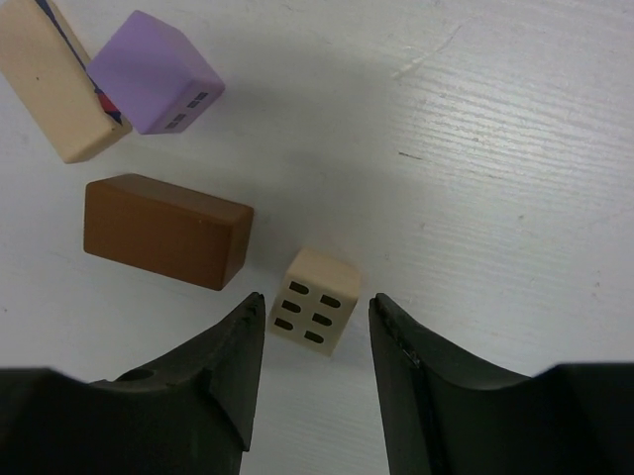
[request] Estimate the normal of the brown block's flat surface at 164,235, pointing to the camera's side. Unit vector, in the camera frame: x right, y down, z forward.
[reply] x=-0.13, y=0.29, z=-0.95
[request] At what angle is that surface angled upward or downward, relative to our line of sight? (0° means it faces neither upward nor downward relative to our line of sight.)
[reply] 19° downward
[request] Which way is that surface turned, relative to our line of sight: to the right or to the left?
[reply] To the left
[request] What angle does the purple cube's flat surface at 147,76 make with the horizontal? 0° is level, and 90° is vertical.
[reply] 2°
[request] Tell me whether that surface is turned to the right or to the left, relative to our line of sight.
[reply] To the left
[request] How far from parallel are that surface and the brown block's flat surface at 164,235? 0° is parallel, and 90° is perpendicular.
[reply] 2°
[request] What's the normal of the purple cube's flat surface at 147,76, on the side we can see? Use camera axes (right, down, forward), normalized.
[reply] x=-0.10, y=0.27, z=-0.96
